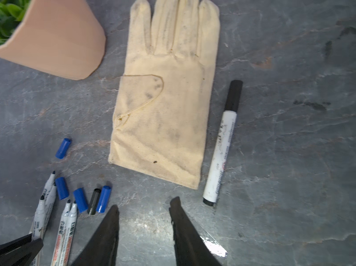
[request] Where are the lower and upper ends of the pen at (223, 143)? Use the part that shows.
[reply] (208, 205) and (238, 80)
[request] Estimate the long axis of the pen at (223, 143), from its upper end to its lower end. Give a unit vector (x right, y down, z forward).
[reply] (-0.25, 0.97, -0.04)
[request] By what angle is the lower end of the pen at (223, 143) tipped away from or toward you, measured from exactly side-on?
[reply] 3° toward
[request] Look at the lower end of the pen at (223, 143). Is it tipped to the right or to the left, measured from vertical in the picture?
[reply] left
